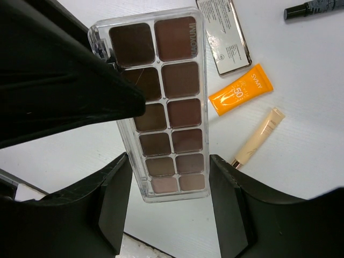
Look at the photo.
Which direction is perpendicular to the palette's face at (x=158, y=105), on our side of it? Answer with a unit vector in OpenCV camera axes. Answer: [-0.01, 0.59, -0.81]
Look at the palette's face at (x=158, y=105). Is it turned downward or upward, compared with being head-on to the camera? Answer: downward
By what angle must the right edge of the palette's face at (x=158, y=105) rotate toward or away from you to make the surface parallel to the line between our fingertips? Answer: 0°
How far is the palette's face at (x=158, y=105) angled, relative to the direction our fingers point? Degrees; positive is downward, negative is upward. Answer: -13
